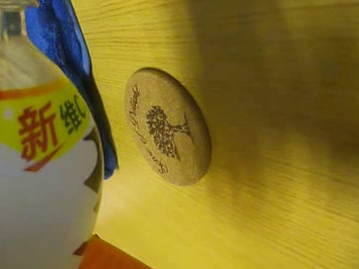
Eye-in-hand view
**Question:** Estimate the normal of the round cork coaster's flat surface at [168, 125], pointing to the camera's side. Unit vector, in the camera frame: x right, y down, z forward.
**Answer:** (-0.75, 0.41, -0.52)

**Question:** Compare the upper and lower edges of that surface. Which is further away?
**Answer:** The lower edge.

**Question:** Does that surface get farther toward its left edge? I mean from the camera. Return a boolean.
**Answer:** True

